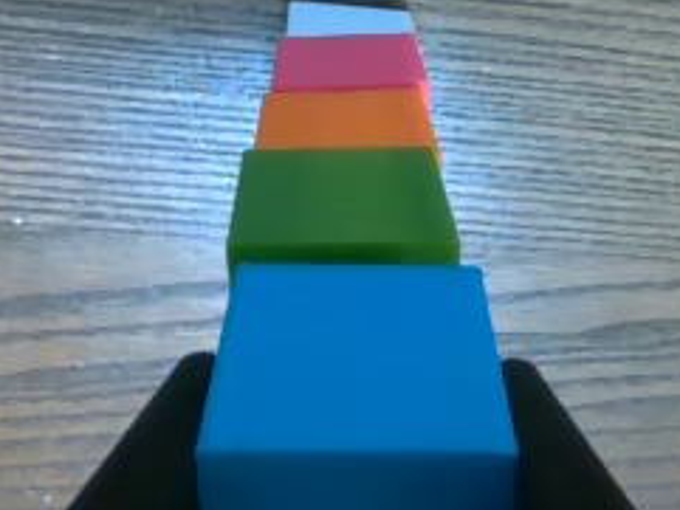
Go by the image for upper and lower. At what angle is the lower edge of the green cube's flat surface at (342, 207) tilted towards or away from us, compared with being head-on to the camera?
57 deg towards us
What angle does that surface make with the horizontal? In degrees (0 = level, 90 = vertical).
84 deg
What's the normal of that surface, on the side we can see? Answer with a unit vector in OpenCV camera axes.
x=-0.04, y=-0.81, z=-0.59
